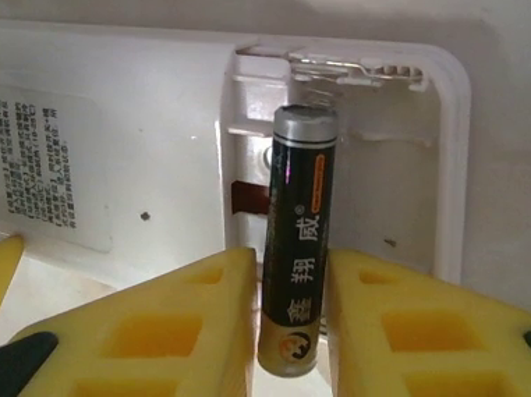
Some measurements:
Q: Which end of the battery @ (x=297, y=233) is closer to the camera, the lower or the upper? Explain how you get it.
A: Ends: upper (x=310, y=105); lower (x=283, y=376)
Axis, lower to upper (right, down, forward): (0.07, -0.90, -0.43)
Result: The upper end
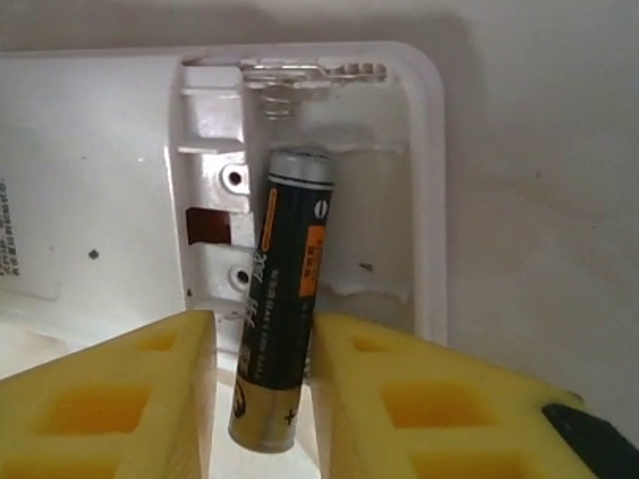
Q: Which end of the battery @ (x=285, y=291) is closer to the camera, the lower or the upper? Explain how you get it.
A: Ends: upper (x=309, y=147); lower (x=258, y=452)
Axis, lower to upper (right, down, forward): (0.17, -0.94, -0.29)
Result: The upper end
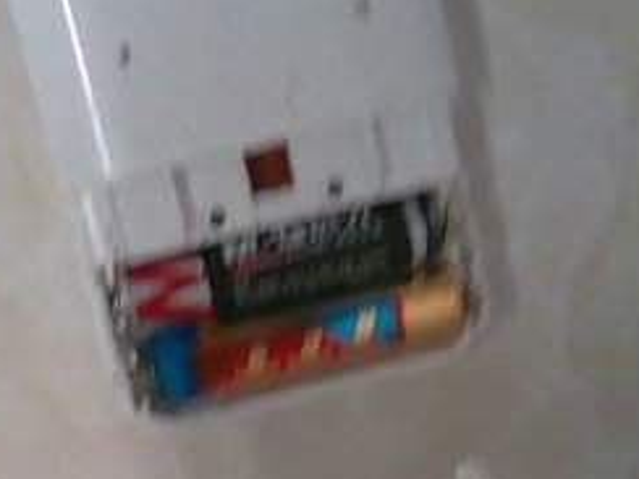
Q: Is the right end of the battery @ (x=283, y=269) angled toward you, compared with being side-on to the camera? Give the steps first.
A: Ends: right (x=441, y=233); left (x=131, y=305)
Axis, left to right (right, down, forward): (0.96, -0.21, 0.20)
Result: Nope
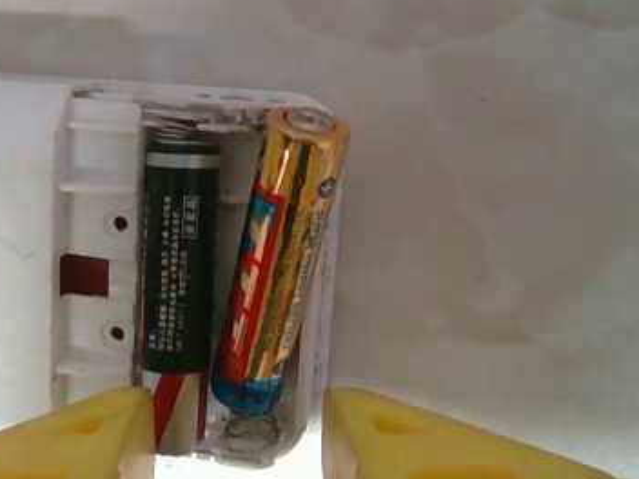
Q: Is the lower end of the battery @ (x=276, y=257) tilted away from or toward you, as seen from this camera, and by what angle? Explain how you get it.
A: Ends: lower (x=241, y=413); upper (x=308, y=108)
Axis, upper to lower (right, down, forward): (-0.22, 0.89, 0.40)
Result: 27 degrees away from me
